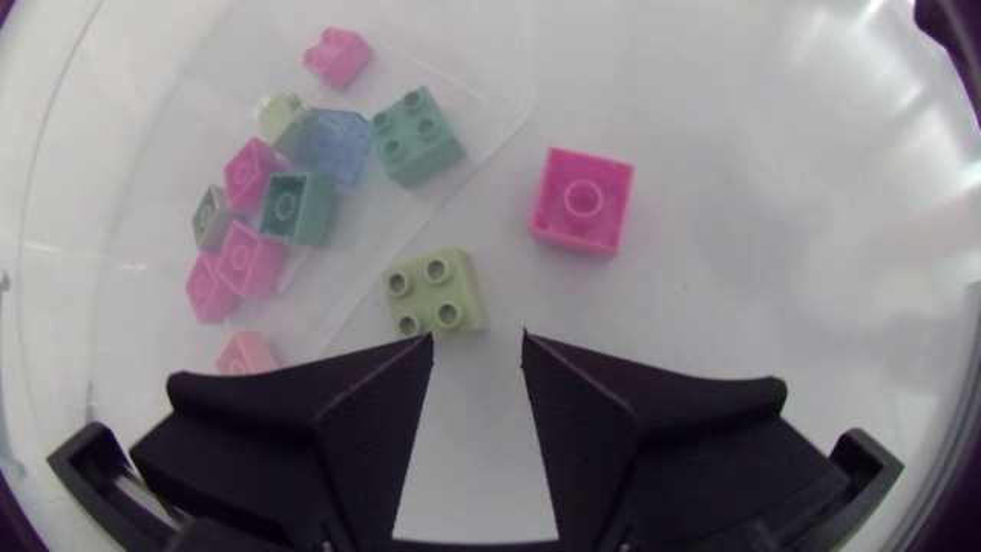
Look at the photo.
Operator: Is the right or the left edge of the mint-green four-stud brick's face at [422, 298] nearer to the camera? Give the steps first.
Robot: Normal (right, down, forward): x=-0.18, y=-0.05, z=-0.98
Result: the right edge
